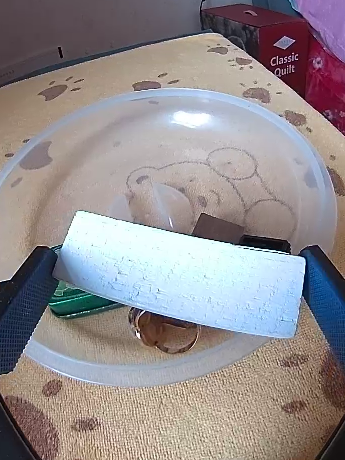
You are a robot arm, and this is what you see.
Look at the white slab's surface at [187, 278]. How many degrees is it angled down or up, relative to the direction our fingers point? 43 degrees up
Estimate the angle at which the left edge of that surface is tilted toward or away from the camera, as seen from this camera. 6 degrees away
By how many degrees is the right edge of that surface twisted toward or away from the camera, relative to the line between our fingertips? 7 degrees toward
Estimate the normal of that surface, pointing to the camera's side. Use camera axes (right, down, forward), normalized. (-0.14, -0.27, -0.95)
